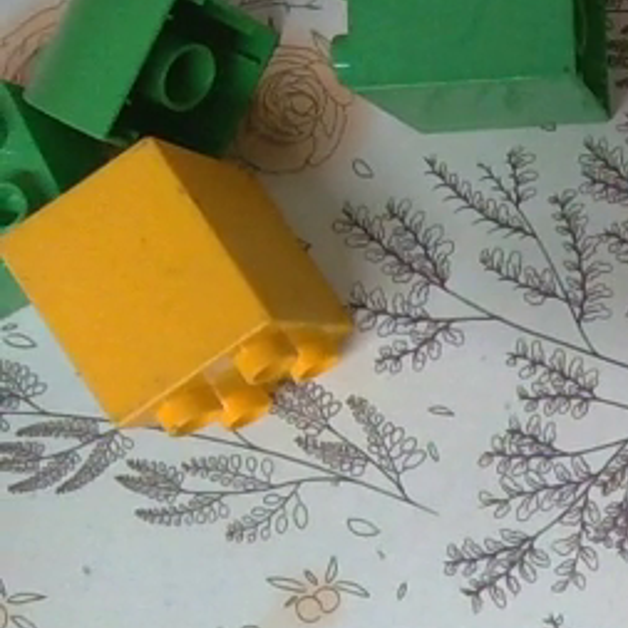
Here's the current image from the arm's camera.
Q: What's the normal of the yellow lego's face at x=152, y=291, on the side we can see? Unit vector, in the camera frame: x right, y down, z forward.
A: x=-0.44, y=-0.05, z=-0.90
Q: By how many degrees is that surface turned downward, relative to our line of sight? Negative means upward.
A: -5
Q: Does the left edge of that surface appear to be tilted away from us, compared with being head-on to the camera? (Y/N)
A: Y
